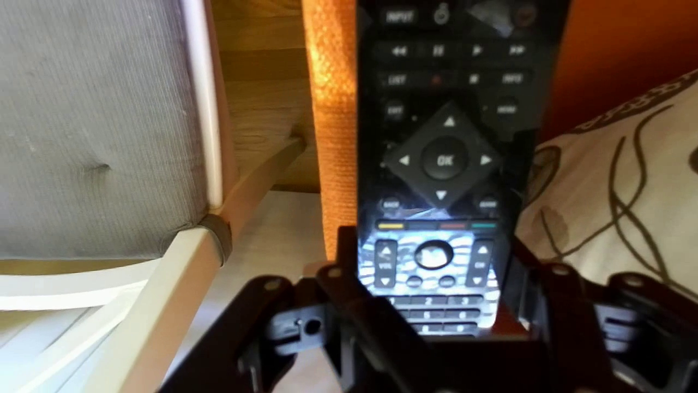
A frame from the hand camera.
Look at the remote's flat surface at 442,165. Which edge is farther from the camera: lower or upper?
lower

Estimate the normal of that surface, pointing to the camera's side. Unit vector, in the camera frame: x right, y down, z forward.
[0.00, 0.48, -0.88]

